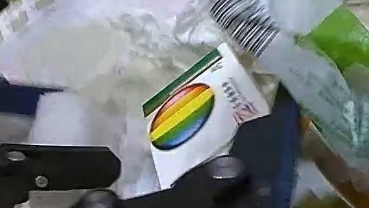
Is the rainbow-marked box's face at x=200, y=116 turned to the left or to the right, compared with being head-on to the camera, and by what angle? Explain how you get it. Normal (right, down, forward): (-0.54, -0.45, -0.71)
Result: 35 degrees left
